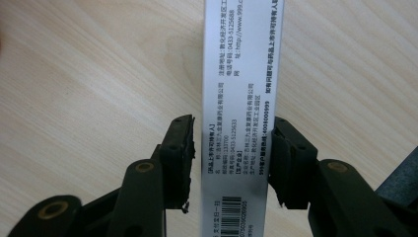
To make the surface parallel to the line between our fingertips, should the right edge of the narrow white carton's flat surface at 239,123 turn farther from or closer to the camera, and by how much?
0°
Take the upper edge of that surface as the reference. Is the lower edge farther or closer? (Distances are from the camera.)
farther
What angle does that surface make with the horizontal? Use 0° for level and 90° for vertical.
2°
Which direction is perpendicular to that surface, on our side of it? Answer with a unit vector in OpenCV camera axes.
[0.00, 0.22, -0.98]
